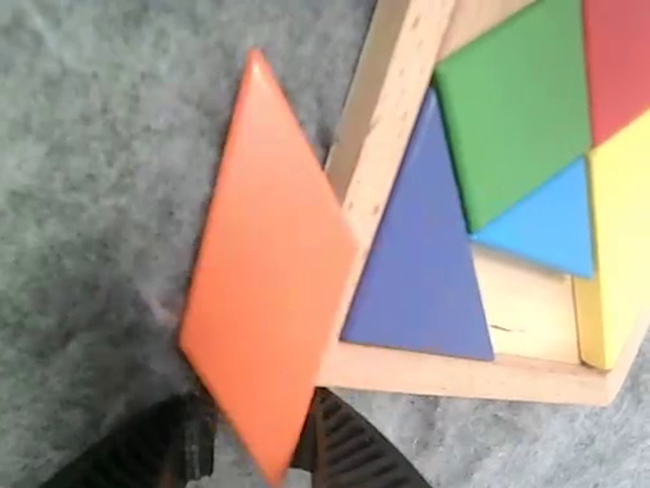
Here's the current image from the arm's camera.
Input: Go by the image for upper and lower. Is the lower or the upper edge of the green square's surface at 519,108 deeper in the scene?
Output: lower
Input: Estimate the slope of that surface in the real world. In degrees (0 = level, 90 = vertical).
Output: 1 degree
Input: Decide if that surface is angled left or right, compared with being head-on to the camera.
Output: right
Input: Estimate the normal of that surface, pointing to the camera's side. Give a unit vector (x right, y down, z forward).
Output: [0.57, 0.24, -0.79]
